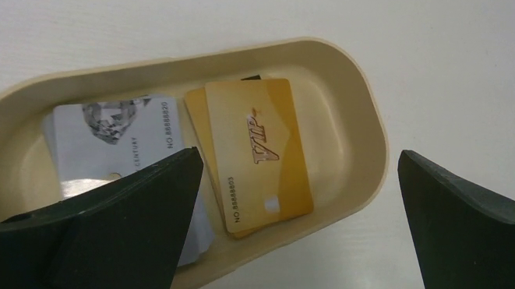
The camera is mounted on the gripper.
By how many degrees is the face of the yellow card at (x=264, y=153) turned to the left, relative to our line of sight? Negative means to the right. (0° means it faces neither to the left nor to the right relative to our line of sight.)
-20

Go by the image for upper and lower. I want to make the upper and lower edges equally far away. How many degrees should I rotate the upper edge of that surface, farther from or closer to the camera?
Turn it closer to the camera by 7°.

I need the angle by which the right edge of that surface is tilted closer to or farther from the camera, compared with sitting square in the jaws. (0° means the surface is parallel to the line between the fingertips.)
Farther from the camera by 28°.

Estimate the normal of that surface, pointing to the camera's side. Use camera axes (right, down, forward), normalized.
x=0.32, y=-0.15, z=-0.94

